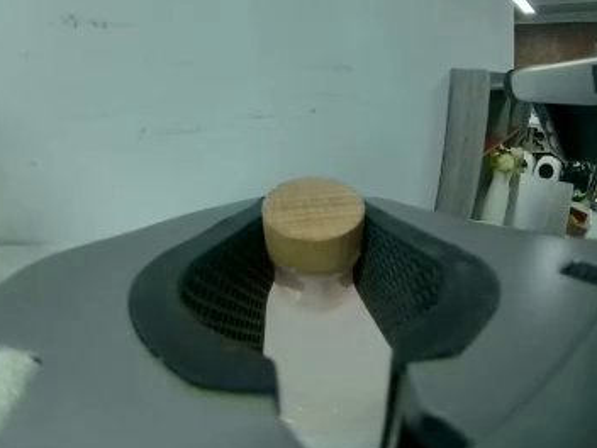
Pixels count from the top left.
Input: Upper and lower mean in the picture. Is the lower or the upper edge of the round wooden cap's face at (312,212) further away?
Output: upper
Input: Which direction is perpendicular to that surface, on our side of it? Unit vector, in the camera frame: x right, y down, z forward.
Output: [-0.01, -0.52, -0.85]
